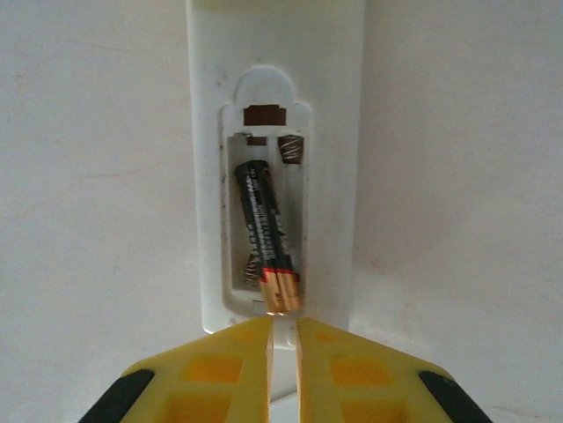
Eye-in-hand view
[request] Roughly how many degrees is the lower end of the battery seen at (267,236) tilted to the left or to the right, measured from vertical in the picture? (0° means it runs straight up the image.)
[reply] 13° right
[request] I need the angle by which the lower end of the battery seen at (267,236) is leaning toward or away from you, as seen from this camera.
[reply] 6° away
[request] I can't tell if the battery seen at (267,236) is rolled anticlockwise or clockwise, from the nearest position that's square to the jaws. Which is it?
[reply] Anticlockwise
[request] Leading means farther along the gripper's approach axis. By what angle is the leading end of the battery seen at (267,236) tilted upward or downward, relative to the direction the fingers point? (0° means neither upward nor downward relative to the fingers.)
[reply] 66° up
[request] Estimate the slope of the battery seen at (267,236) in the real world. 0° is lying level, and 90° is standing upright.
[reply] 8°
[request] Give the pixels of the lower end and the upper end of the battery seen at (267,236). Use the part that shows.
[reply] (284,313) and (250,161)
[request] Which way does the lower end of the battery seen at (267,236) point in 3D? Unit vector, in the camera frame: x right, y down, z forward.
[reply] [0.22, 0.98, 0.04]
